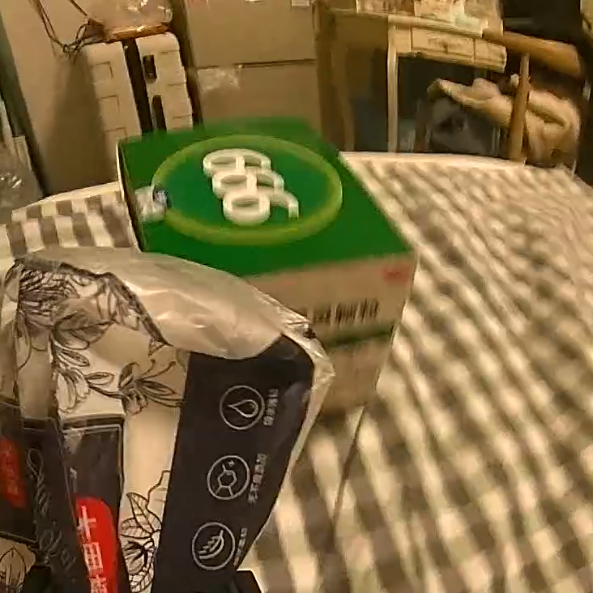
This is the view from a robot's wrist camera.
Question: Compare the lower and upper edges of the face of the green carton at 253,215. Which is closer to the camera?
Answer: lower

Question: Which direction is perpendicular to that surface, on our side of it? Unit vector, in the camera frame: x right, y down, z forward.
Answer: [0.09, -0.69, -0.72]

